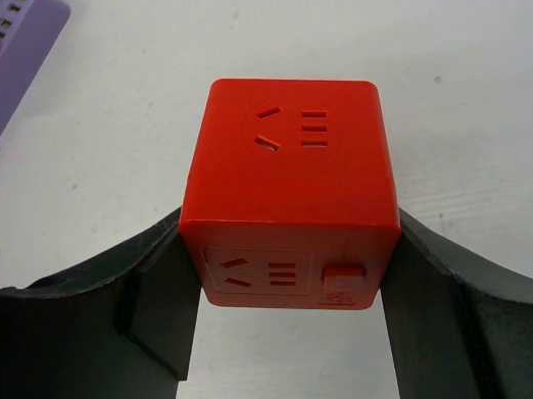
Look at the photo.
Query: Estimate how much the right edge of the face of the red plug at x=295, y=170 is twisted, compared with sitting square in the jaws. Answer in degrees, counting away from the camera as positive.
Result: 0
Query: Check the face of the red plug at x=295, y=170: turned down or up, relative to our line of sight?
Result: up
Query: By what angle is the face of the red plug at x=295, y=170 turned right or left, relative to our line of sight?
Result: 0 degrees
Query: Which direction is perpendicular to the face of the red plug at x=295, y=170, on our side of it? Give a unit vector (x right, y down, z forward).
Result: (-0.06, -0.55, -0.83)
